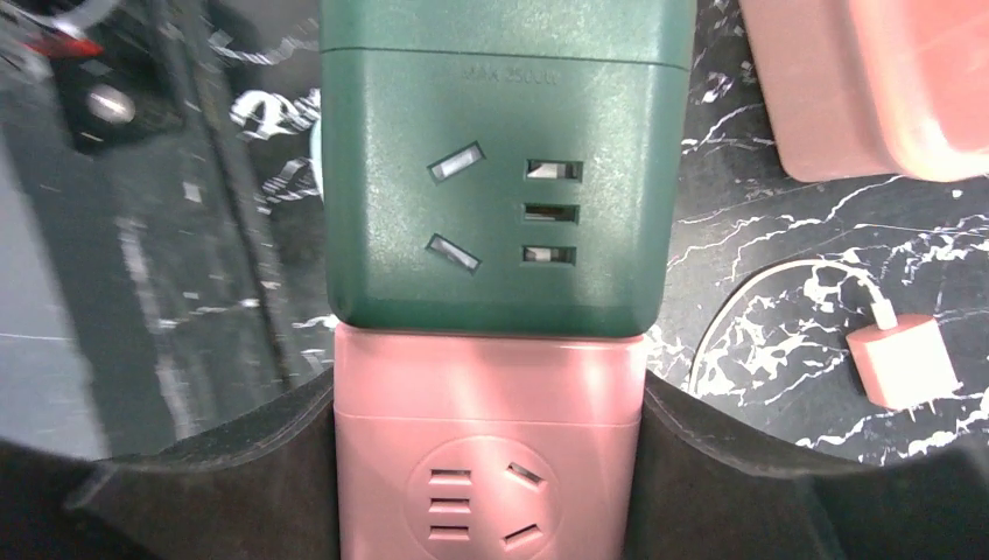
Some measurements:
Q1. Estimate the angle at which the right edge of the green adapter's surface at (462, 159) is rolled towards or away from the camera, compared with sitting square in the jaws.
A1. 0°

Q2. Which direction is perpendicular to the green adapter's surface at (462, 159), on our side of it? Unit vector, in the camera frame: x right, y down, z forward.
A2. [0.02, 0.19, -0.98]

